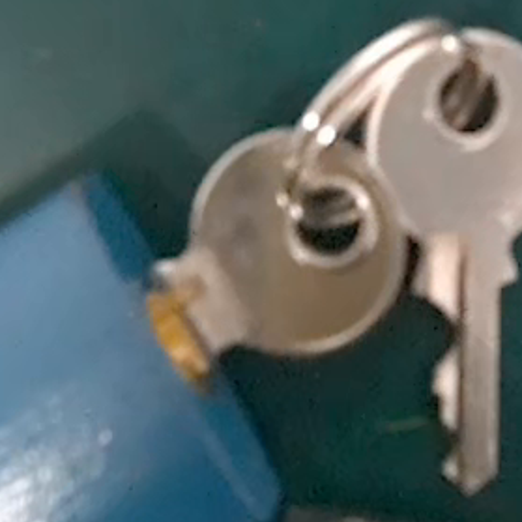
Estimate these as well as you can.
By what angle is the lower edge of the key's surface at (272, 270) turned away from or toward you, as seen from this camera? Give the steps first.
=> Normal (right, down, forward): [-0.11, 0.13, -0.99]
Result: away by 8°
